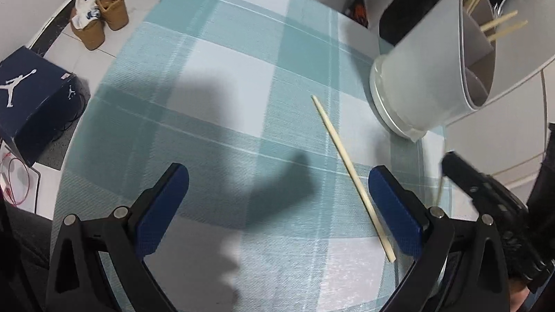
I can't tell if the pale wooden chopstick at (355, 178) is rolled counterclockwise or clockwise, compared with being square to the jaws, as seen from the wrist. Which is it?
Counterclockwise.

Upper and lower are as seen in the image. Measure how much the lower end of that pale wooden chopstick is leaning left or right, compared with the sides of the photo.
26 deg right.

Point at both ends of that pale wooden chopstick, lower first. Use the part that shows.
(393, 261) and (312, 95)

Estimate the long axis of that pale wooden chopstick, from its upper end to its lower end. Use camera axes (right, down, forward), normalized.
[0.45, 0.89, 0.00]

